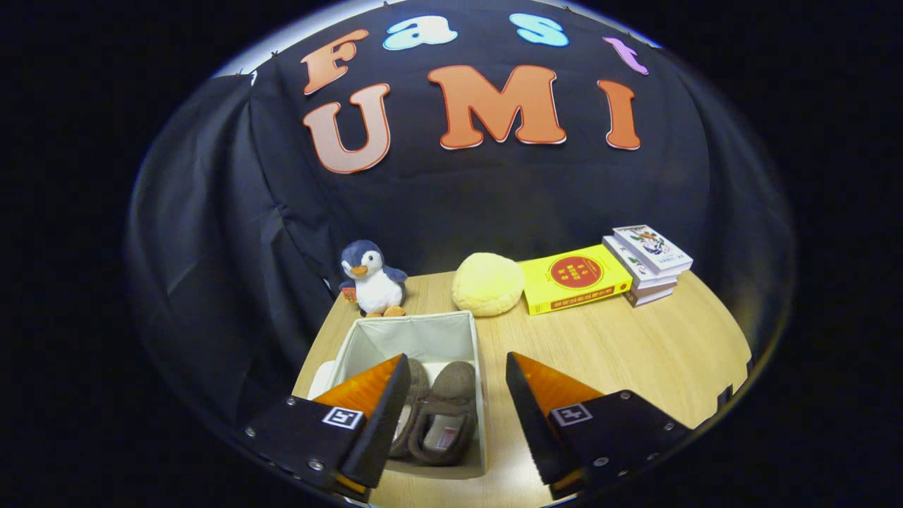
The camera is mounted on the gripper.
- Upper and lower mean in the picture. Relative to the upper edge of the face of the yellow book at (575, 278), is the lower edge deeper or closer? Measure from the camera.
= Closer.
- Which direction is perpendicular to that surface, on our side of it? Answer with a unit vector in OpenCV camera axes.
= x=-0.30, y=-0.80, z=-0.51
